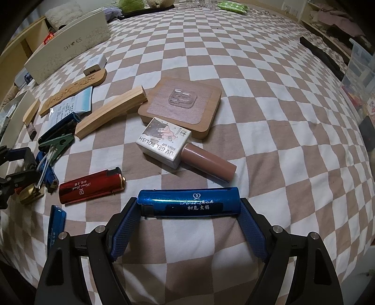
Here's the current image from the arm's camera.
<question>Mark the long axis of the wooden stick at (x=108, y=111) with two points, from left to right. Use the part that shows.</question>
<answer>(x=75, y=135) and (x=144, y=91)</answer>
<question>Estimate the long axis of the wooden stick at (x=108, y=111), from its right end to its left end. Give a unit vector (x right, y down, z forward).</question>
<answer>[-0.91, 0.41, 0.00]</answer>
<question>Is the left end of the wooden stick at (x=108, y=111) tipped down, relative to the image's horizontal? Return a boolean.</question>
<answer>True</answer>
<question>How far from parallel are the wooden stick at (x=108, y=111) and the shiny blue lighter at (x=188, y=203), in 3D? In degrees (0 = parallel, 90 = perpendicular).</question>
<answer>21 degrees.</answer>
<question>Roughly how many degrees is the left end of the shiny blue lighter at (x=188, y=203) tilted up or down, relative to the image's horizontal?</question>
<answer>3 degrees down.</answer>
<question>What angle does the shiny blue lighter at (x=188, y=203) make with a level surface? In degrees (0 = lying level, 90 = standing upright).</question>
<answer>2 degrees.</answer>
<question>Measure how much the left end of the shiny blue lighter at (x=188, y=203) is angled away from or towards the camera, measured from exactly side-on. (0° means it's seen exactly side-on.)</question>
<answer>2 degrees away.</answer>
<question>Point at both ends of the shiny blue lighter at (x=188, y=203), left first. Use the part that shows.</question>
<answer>(x=137, y=204) and (x=239, y=199)</answer>
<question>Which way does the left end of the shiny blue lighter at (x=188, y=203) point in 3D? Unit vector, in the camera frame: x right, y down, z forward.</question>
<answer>[-1.00, 0.06, 0.02]</answer>
